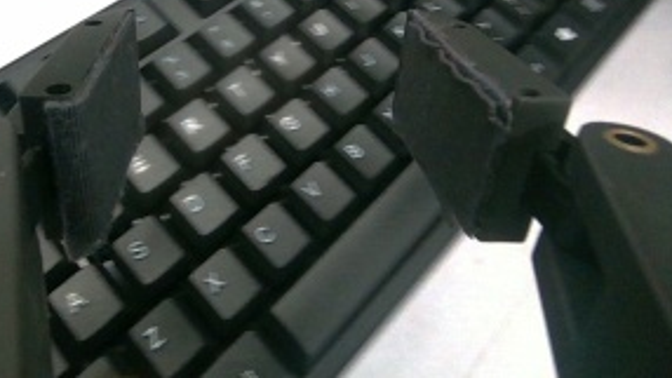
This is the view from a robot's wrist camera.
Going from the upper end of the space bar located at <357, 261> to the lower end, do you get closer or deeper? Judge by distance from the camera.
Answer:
Closer
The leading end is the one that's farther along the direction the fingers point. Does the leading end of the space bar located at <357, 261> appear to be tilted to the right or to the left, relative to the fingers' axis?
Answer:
To the right
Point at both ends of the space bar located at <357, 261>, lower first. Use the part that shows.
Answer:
<282, 346> and <430, 179>
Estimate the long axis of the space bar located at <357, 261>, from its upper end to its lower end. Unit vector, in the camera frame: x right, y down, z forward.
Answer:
x=-0.63, y=0.63, z=-0.45
